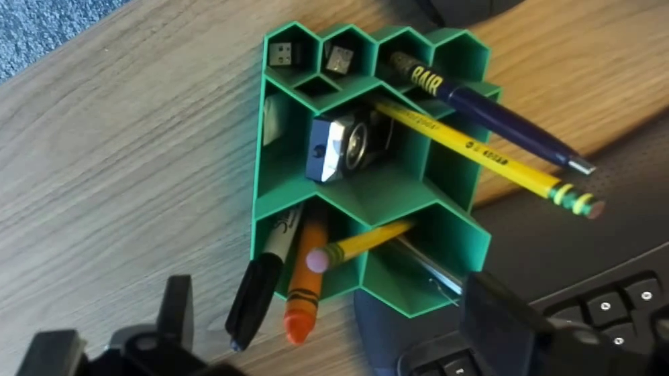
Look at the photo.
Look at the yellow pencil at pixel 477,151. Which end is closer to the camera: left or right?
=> The right end.
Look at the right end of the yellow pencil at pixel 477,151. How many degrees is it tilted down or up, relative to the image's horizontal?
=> Down by 27 degrees.
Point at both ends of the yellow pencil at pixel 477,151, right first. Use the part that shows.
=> 600,213 and 370,97
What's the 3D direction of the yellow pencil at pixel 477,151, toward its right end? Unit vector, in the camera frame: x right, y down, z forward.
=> (0.53, 0.44, -0.72)
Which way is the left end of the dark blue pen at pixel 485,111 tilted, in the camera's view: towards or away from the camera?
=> Away from the camera.
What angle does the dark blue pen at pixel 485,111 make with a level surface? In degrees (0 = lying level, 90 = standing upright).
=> 59 degrees.
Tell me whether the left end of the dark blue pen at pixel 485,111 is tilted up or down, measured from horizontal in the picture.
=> Up.
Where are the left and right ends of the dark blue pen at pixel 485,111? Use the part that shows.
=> 390,57 and 591,173
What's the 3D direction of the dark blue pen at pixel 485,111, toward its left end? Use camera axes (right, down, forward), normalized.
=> (-0.51, -0.53, 0.68)
